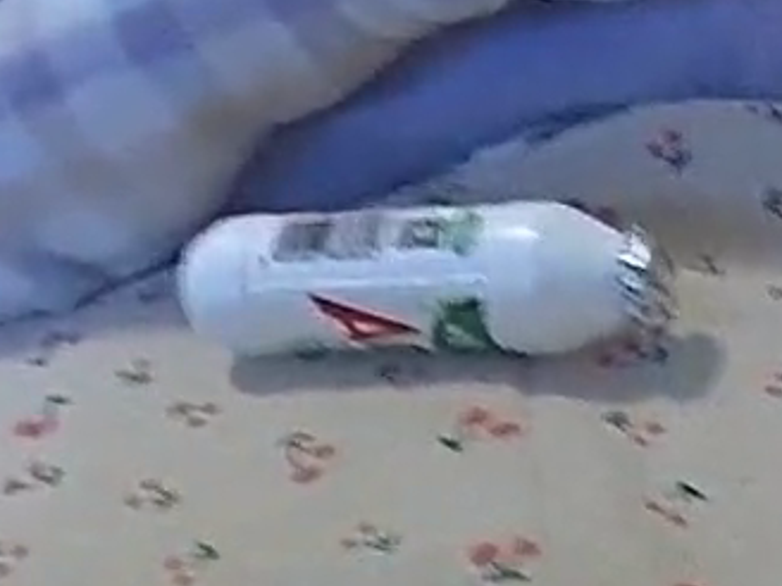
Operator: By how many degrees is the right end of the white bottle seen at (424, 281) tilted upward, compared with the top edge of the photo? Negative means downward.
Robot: 1
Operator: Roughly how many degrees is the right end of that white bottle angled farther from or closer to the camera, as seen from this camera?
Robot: Closer by 23°.
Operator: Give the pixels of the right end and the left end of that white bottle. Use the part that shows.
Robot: (668, 283) and (180, 295)
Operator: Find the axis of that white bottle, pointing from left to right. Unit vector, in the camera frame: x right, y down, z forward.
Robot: x=0.92, y=-0.04, z=-0.40
